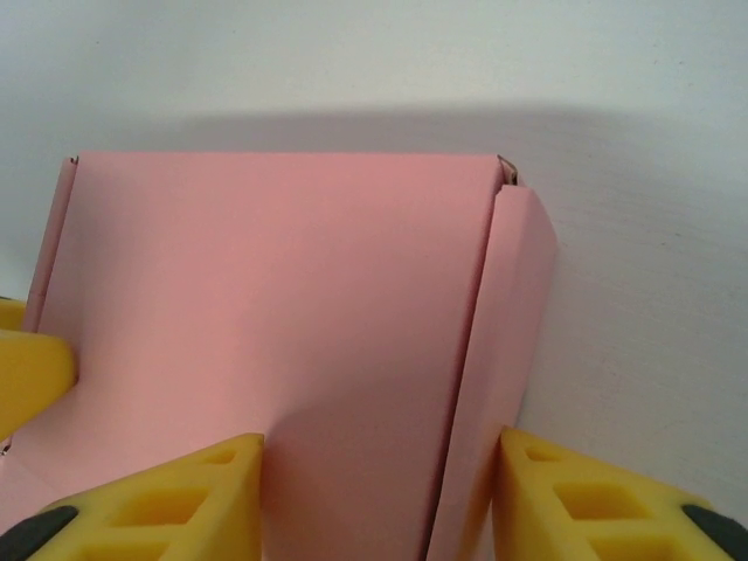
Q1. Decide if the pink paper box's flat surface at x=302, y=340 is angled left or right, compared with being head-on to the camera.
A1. Left.

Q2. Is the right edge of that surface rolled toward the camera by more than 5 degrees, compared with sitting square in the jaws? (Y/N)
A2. Y

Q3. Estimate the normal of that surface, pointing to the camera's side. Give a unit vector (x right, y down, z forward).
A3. x=-0.48, y=-0.13, z=-0.87

